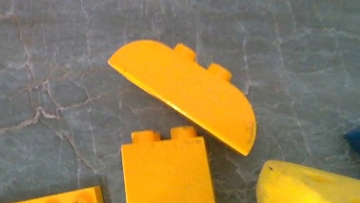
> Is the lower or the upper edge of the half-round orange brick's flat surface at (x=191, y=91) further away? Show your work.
Normal (right, down, forward): (-0.09, -0.15, -0.98)
Result: upper
